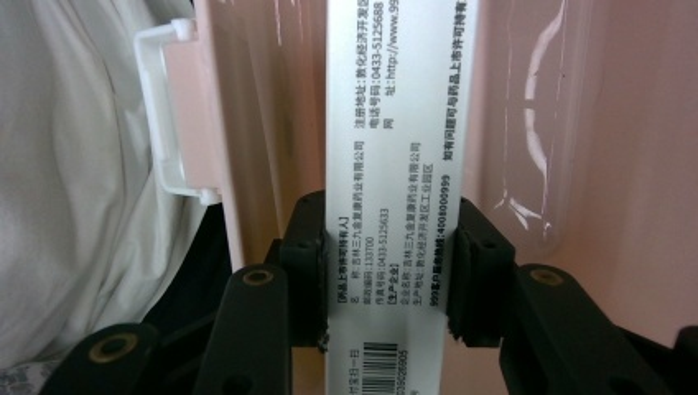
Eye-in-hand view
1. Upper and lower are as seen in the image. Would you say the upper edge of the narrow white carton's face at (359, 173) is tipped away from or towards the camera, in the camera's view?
Towards the camera.
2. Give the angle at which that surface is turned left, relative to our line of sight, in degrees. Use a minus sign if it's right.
0
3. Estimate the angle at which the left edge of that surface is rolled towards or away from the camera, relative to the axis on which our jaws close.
Away from the camera by 2 deg.
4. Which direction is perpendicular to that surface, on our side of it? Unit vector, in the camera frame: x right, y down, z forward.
(-0.02, 0.26, -0.97)
